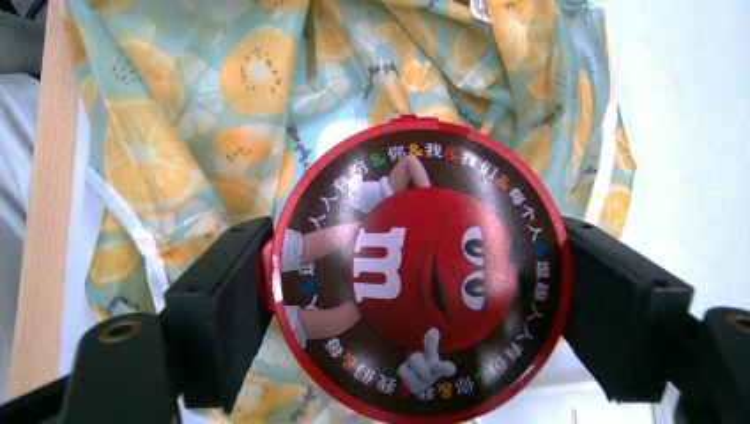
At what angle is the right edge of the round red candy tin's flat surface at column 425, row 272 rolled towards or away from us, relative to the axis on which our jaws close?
away from us by 1°
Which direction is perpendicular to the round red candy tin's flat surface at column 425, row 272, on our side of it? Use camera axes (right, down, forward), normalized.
[0.03, 0.00, -1.00]
